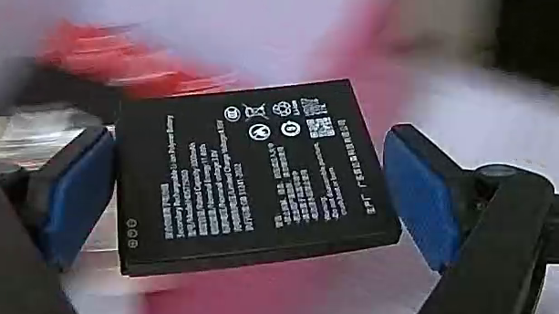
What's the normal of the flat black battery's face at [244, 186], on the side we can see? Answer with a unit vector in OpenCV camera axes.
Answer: (0.02, -0.58, -0.81)
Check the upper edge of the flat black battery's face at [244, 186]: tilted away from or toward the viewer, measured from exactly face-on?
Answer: Away from the viewer.
